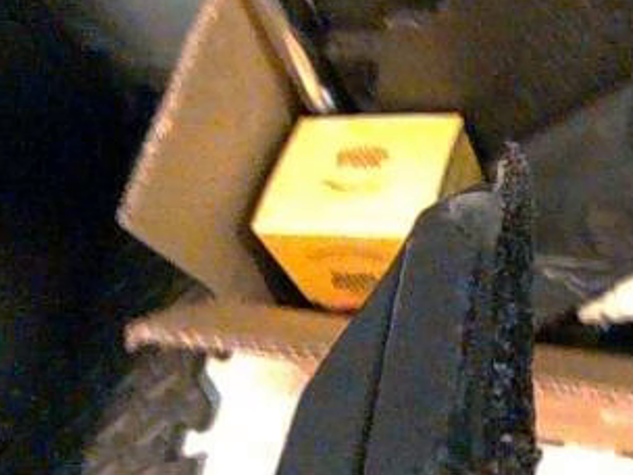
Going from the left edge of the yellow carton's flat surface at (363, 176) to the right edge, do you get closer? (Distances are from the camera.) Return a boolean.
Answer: True
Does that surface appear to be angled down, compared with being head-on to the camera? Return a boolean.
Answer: False
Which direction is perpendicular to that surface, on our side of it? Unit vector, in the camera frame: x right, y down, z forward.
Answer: x=-0.38, y=-0.50, z=-0.78
